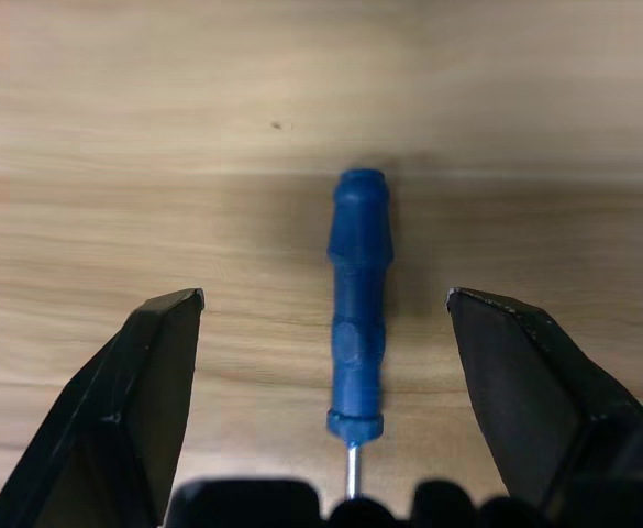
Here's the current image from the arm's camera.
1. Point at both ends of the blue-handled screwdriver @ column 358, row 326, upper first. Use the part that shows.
column 361, row 169 and column 353, row 498
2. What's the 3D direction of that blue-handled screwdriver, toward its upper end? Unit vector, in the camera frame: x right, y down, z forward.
[0.02, -1.00, 0.03]
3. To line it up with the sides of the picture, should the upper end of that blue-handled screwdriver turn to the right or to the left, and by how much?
turn it 1° left
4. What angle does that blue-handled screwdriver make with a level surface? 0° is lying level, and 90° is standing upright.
2°
